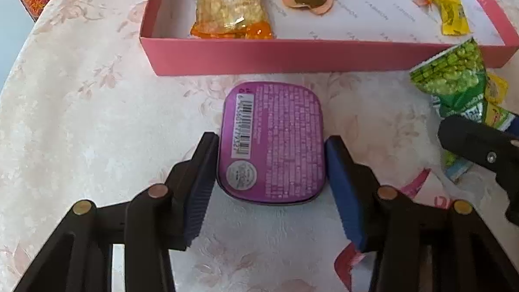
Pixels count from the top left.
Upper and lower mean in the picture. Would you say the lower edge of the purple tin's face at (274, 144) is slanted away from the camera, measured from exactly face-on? no
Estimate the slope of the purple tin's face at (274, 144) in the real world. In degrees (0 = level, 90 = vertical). 2 degrees
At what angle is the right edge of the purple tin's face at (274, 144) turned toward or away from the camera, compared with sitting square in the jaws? 4 degrees away
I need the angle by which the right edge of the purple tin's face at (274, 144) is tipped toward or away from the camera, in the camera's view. 6 degrees away
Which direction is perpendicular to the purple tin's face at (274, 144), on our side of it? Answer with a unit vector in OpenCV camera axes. (0.05, -0.34, -0.94)
